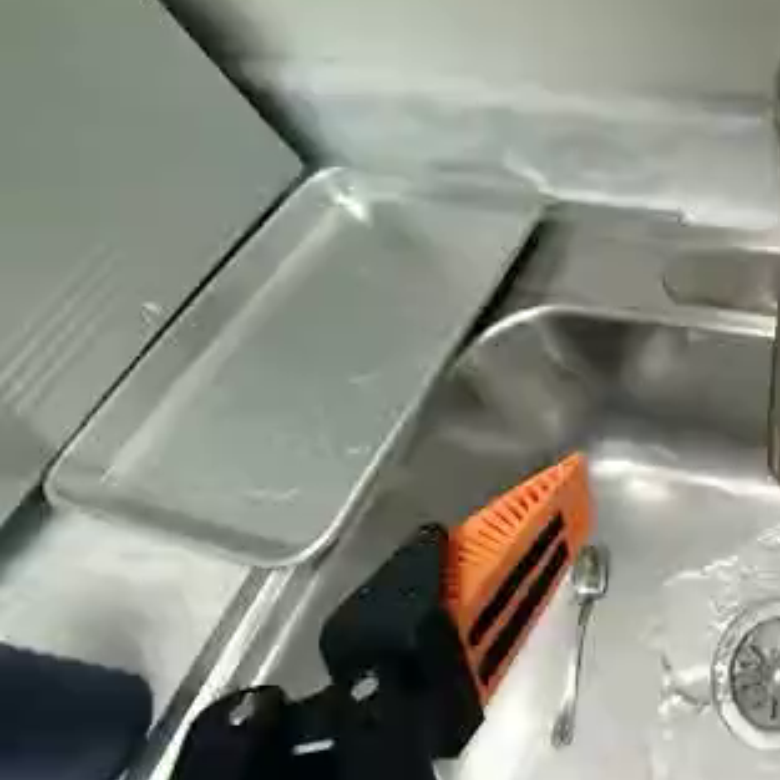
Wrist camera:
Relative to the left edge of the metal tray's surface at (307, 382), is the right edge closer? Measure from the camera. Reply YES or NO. YES
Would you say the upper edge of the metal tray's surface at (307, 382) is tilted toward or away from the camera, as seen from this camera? away
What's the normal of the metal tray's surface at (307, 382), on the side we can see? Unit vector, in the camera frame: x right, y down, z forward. (-0.54, -0.50, -0.68)
